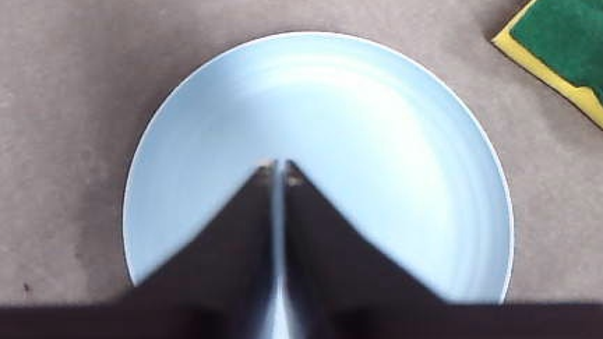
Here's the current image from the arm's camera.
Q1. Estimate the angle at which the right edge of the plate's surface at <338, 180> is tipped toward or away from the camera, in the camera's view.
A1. 8° away

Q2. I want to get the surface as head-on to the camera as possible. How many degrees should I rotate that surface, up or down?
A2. turn it 14° down

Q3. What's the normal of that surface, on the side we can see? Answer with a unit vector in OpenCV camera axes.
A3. x=0.07, y=-0.26, z=-0.96

